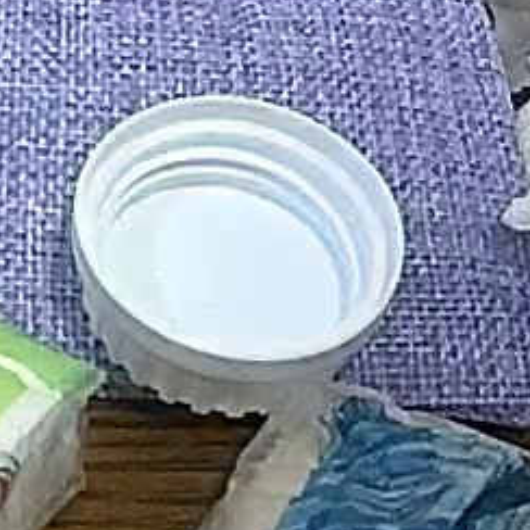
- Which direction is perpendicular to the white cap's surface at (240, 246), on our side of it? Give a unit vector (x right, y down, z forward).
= x=0.18, y=-0.60, z=-0.78
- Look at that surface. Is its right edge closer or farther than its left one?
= Farther
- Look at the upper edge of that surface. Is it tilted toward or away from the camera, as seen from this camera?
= Away
